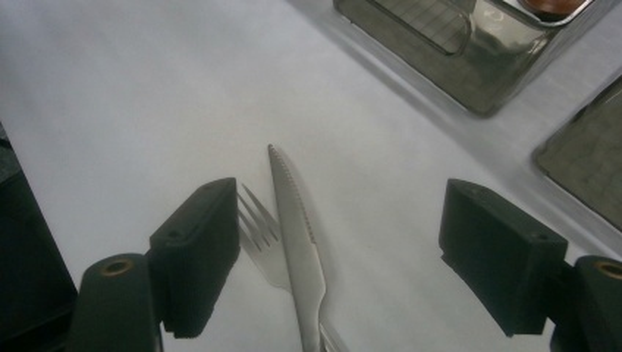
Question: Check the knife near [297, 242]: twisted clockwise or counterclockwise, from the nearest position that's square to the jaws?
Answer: CCW.

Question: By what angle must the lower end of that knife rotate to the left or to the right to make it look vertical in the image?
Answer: Turn it left by 11°.

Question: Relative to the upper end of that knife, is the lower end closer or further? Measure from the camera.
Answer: Closer.

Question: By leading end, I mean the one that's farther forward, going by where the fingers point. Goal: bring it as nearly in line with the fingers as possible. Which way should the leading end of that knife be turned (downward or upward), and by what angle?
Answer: Turn it down by 44°.

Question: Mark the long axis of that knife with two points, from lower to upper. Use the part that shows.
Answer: [319, 351] and [278, 144]

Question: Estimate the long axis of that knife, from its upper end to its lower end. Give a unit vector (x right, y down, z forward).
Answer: (0.21, 0.87, -0.45)

